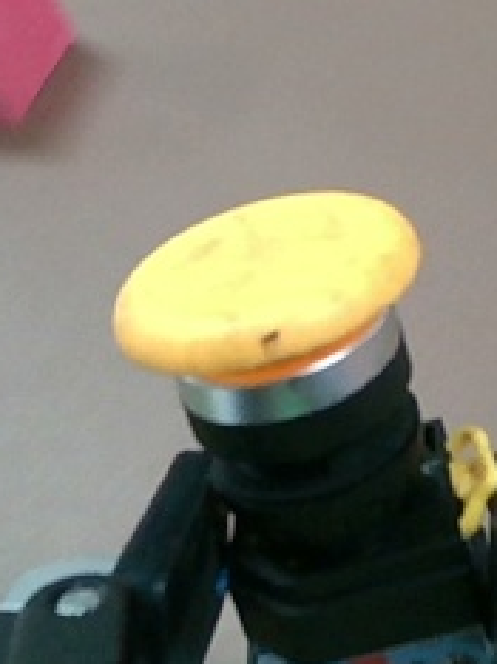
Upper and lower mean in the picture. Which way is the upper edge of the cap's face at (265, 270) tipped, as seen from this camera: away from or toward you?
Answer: Away from me.
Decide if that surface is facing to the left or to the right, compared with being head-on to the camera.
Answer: To the left.
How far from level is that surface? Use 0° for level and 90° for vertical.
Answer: 17 deg.
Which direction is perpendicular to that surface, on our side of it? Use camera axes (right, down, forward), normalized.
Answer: x=-0.24, y=-0.81, z=-0.54
